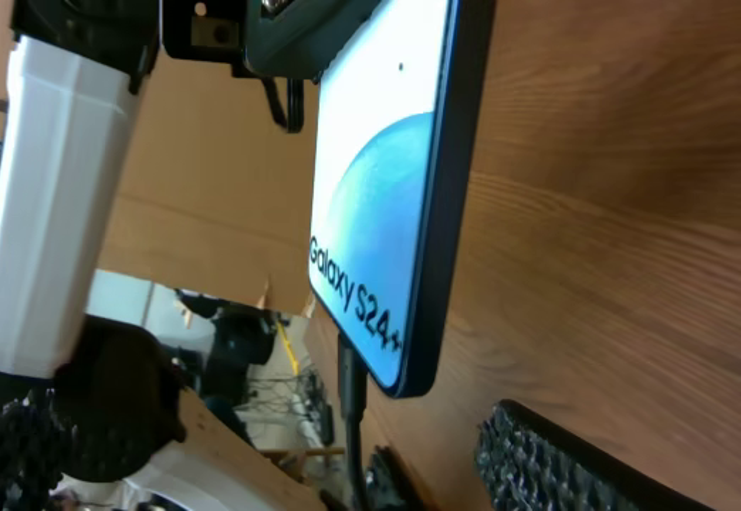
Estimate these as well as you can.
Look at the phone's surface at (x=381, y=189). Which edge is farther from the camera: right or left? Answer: left
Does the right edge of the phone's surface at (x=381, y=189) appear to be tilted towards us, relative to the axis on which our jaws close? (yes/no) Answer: yes
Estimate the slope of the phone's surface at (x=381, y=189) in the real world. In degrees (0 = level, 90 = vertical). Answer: 13°
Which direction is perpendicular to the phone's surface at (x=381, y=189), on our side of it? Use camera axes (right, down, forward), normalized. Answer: x=-0.91, y=-0.01, z=-0.41
